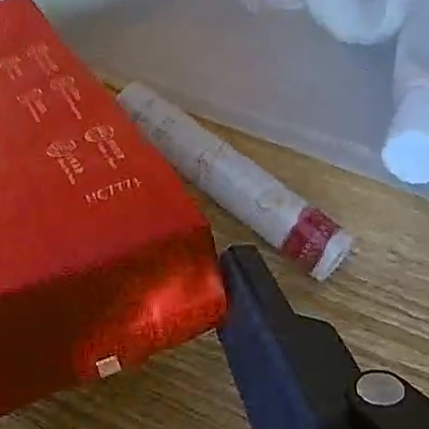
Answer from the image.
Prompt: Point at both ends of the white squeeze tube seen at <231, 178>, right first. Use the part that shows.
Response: <341, 264> and <119, 93>

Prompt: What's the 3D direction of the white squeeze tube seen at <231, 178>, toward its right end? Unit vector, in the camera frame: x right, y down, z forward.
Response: x=0.72, y=0.59, z=-0.37

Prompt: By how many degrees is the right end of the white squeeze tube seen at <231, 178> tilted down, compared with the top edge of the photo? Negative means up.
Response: 38

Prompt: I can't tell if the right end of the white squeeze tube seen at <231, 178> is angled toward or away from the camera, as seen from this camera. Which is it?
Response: toward

